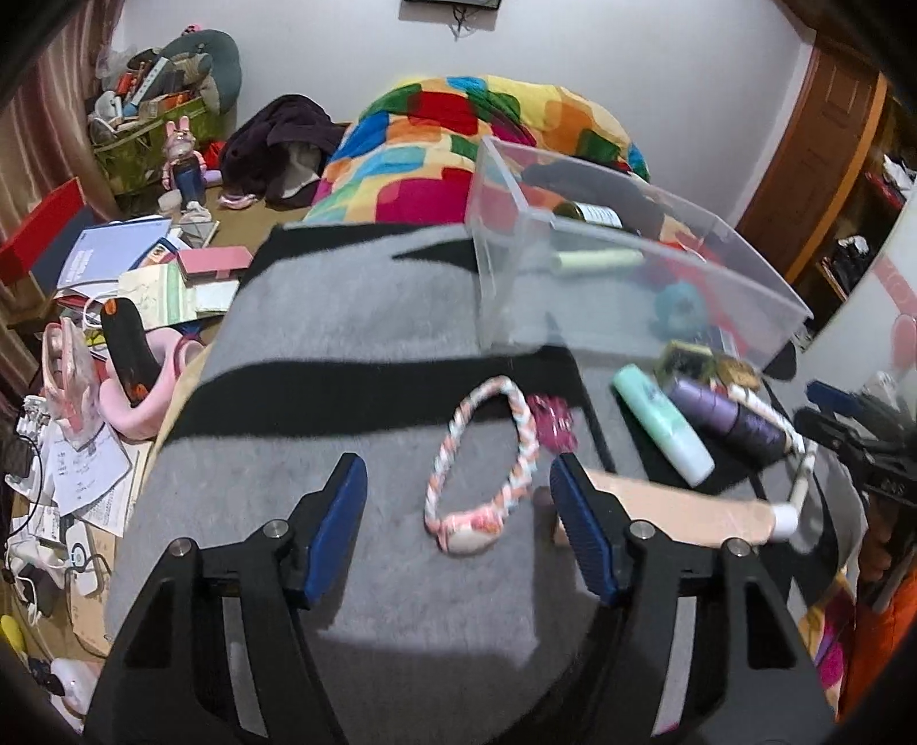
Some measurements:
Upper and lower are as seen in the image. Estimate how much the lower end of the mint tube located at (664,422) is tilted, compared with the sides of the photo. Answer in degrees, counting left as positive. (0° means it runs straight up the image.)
-37
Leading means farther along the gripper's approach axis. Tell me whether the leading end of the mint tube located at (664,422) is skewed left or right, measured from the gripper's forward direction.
left
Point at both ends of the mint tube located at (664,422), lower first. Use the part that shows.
(705,478) and (620,368)
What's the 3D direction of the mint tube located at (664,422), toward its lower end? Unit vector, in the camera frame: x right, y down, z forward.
[0.43, 0.72, -0.54]
